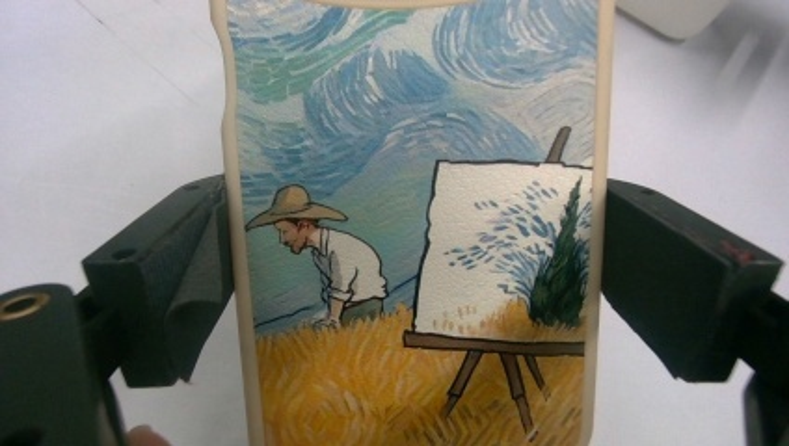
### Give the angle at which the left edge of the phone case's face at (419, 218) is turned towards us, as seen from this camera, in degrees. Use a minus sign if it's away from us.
5

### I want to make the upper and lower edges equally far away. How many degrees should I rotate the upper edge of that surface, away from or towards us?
turn it away from us by 4°

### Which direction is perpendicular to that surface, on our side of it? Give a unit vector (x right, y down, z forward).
(0.02, 0.09, -1.00)

